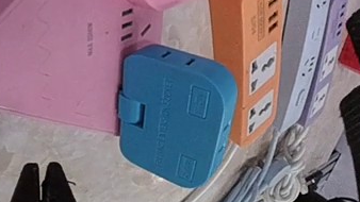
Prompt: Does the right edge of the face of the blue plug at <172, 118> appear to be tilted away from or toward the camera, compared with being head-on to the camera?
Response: toward the camera

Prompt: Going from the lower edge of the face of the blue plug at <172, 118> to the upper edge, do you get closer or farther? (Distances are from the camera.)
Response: closer

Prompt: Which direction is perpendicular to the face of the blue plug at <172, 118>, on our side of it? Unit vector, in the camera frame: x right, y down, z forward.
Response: [-0.43, 0.43, -0.79]

